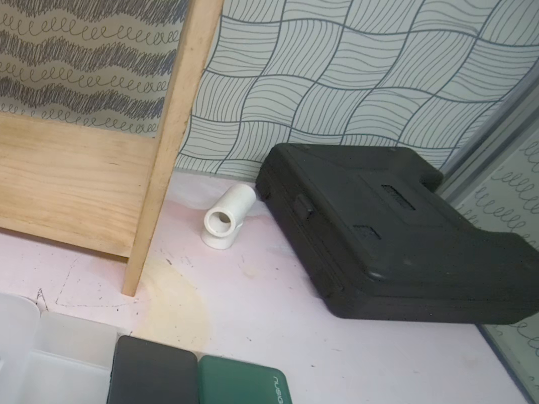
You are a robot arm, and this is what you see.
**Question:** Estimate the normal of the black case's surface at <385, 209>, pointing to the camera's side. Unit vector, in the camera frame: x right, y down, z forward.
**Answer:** (0.38, -0.79, -0.49)

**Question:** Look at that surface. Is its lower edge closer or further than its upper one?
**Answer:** closer

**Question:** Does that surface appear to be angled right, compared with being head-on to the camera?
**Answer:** yes

